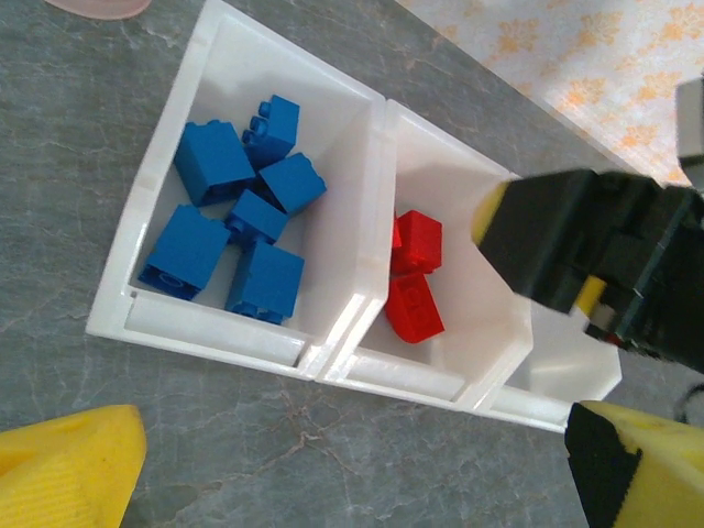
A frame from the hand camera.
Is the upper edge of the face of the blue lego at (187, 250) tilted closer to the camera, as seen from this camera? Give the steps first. Normal (right, down, forward): (0.55, -0.30, -0.78)
Result: Nope.
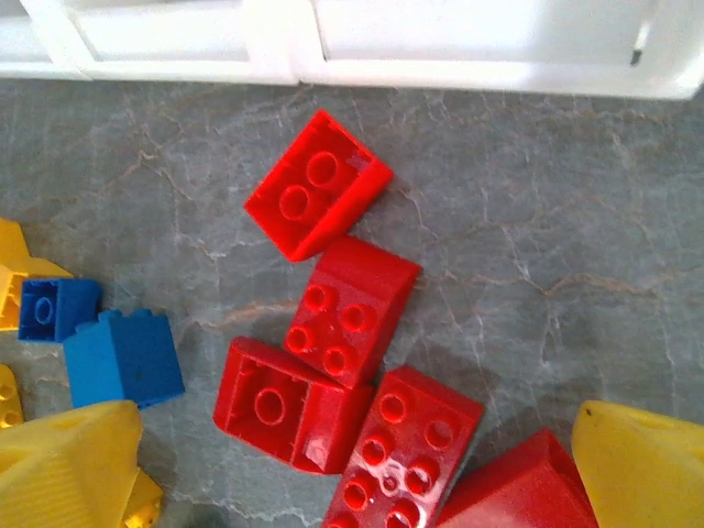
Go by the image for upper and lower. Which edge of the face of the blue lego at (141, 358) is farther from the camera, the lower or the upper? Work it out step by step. Normal (right, down, forward): (0.84, -0.39, -0.37)
Result: Upper.
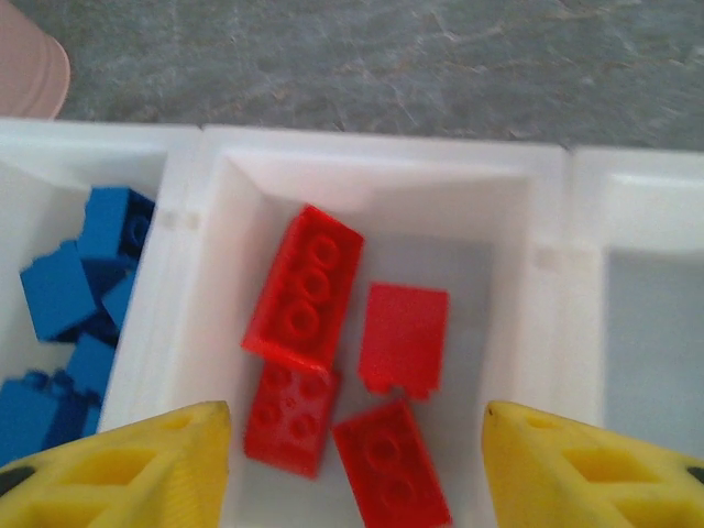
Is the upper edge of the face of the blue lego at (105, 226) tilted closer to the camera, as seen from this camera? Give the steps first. Normal (right, down, forward): (-0.18, -0.17, -0.97)
Result: Nope.
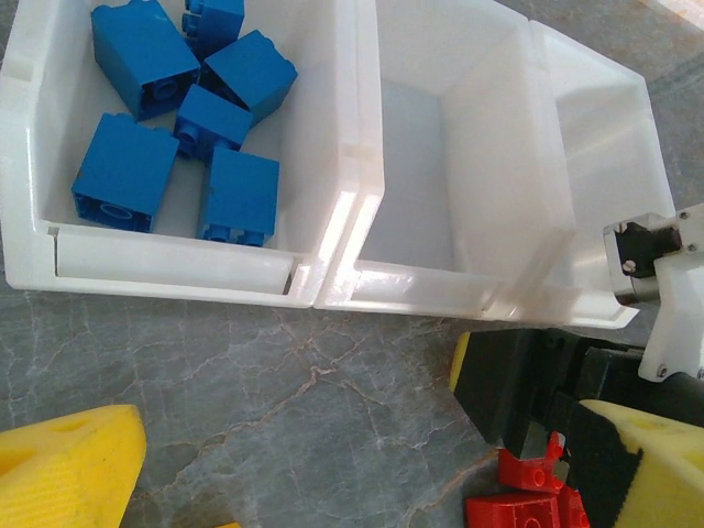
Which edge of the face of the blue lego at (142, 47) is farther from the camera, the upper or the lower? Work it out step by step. Normal (right, down, forward): (0.43, -0.25, -0.87)
Result: Upper.
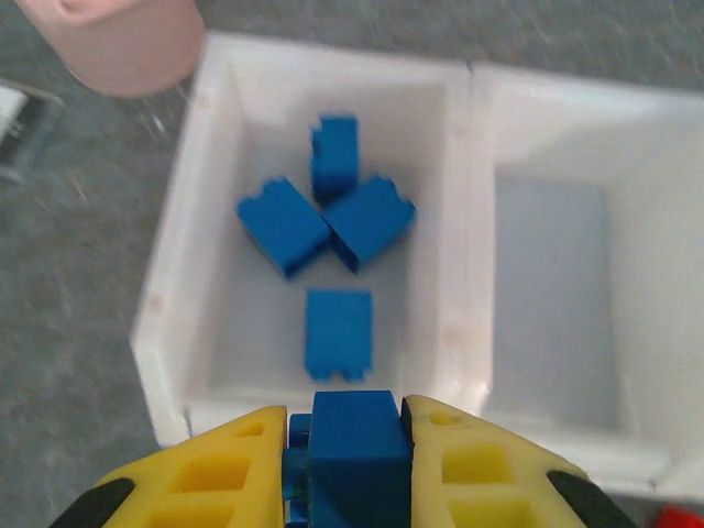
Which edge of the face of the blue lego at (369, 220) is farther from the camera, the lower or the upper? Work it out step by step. Normal (right, down, forward): (0.11, -0.26, -0.96)
Result: Upper.
